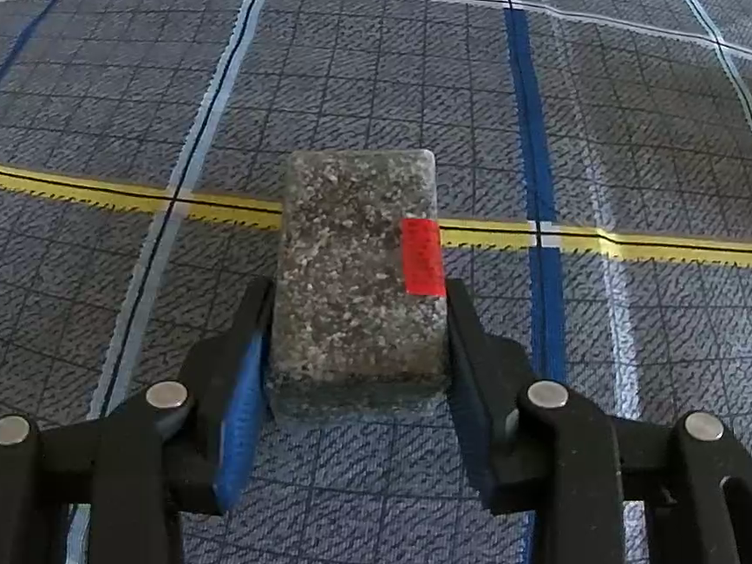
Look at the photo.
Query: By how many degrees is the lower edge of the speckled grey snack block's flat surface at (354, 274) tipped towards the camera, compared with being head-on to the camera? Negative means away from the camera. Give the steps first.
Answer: Normal (right, down, forward): x=0.06, y=-0.43, z=-0.90
Result: 26
